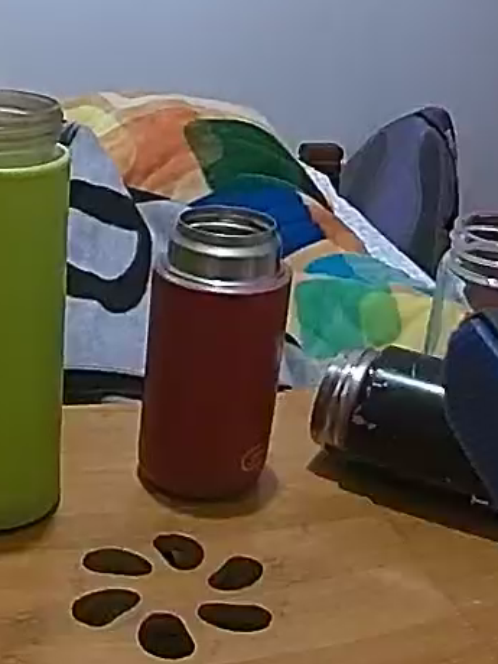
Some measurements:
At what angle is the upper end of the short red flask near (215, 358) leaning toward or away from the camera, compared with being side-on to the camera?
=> Toward by 23°.
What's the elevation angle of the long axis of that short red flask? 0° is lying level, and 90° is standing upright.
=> 86°.
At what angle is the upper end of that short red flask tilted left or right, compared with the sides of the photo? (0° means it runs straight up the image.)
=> Right by 7°.
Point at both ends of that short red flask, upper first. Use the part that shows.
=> (231, 208) and (195, 507)
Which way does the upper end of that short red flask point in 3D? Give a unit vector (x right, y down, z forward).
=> [0.11, -0.93, -0.35]
